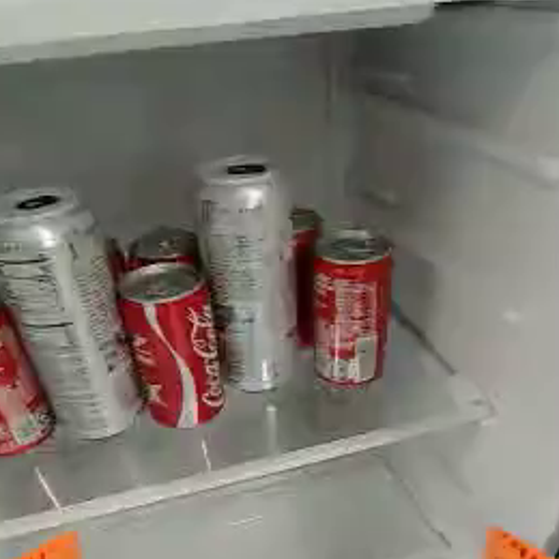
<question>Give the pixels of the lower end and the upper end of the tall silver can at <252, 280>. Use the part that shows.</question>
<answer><267, 389> and <237, 157></answer>
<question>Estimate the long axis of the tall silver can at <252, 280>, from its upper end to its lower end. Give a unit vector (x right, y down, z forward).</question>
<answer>[0.09, 0.93, 0.35]</answer>
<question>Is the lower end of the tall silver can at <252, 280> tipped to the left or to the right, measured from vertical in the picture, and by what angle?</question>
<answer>right by 7 deg</answer>
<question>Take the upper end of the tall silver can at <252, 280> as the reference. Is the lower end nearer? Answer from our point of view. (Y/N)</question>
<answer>N</answer>
